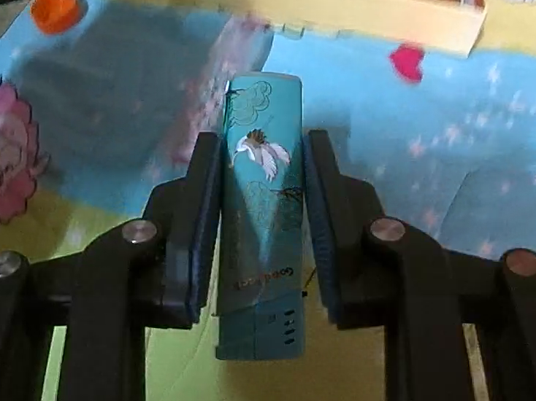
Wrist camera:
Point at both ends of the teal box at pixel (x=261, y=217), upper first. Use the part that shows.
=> (x=260, y=73) and (x=263, y=359)
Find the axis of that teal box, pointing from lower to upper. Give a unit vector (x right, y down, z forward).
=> (-0.01, -0.97, 0.25)
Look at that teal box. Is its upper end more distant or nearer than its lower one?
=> More distant.
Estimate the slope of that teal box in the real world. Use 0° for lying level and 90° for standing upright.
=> 7°.
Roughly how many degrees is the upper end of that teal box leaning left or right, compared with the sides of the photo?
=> 1° left.
